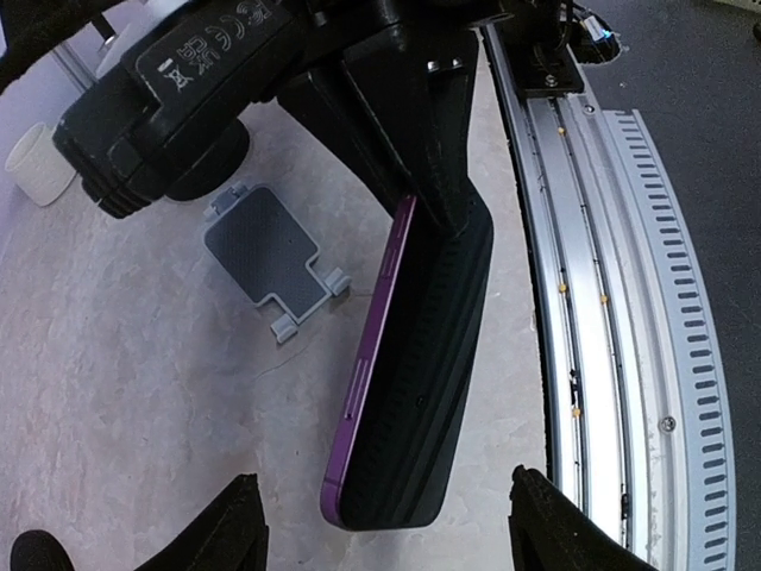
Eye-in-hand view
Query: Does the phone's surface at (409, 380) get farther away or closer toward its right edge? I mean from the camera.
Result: farther away
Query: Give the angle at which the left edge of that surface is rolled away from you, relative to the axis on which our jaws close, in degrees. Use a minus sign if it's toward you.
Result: -48
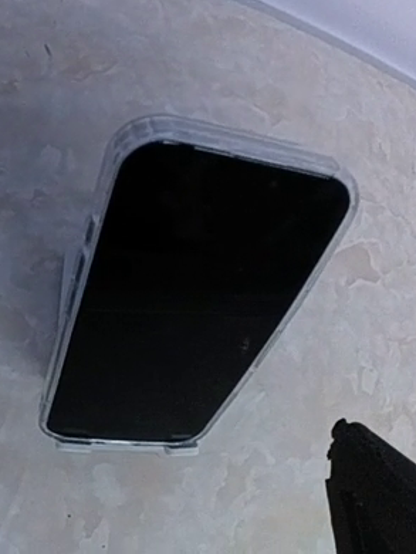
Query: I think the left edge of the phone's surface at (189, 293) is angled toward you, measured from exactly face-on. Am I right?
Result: yes
